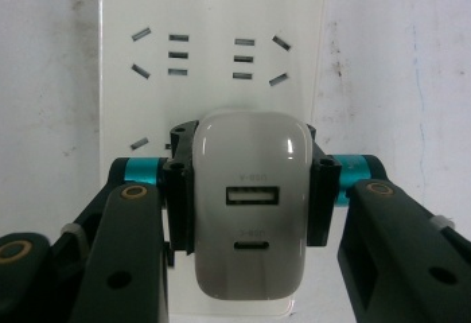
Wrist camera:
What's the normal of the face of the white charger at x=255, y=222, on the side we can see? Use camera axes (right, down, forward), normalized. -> [0.08, 0.24, -0.97]
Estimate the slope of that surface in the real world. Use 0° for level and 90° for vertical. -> 4 degrees
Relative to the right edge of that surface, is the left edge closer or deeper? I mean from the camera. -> closer
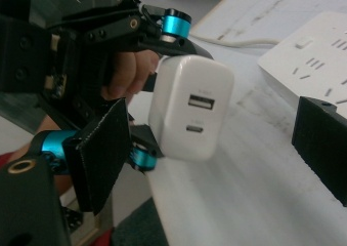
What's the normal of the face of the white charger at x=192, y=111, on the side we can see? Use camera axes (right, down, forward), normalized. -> [0.05, 0.26, -0.96]
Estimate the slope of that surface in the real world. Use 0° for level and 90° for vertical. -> 72 degrees
